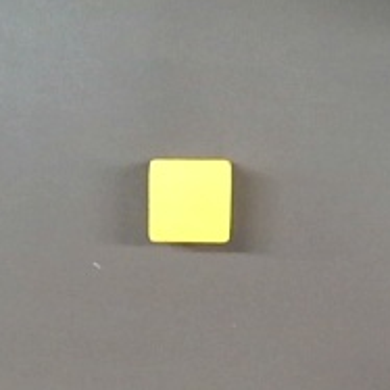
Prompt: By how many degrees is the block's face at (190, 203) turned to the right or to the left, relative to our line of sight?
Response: Left by 1 degree.

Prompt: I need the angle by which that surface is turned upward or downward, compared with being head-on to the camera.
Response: Down by 1 degree.

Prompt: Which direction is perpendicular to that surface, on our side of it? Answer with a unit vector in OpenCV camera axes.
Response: (-0.02, 0.00, -1.00)

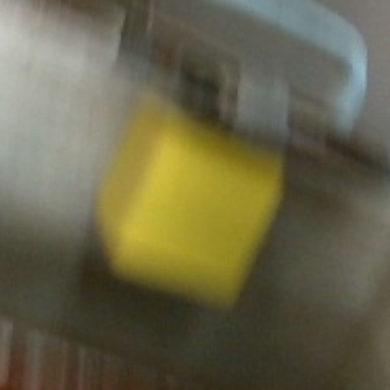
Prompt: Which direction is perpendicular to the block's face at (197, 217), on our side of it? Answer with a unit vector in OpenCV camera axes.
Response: (0.25, 0.37, -0.90)

